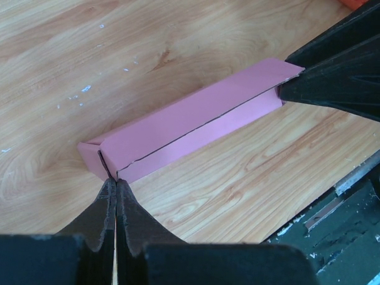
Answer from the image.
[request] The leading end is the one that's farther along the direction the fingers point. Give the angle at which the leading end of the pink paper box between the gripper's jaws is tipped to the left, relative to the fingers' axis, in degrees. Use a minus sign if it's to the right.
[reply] -62
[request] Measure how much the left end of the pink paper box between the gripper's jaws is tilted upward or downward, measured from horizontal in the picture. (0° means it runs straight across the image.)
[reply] downward by 26°
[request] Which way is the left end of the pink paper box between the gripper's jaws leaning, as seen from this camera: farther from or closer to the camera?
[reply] closer to the camera
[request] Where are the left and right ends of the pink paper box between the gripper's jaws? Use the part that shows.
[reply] (89,172) and (302,67)
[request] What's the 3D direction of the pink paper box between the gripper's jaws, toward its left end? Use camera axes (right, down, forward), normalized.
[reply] x=-0.80, y=0.42, z=-0.43
